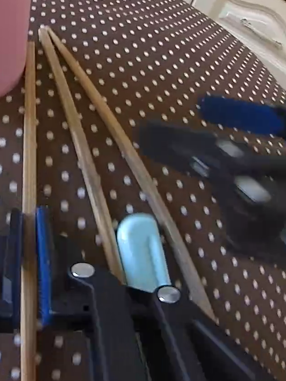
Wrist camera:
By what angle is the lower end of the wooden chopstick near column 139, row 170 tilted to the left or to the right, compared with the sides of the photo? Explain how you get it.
Ends: lower column 209, row 321; upper column 47, row 27
Result: right by 29°
